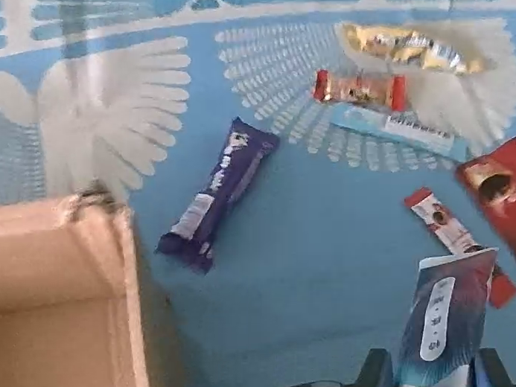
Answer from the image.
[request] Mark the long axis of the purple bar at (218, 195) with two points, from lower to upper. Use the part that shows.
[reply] (177, 265) and (262, 126)
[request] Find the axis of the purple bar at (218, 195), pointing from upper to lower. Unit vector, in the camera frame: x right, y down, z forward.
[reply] x=-0.44, y=0.75, z=-0.50
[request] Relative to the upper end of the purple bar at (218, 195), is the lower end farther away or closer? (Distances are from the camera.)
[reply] closer
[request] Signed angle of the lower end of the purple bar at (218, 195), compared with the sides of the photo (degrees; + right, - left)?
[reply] -31
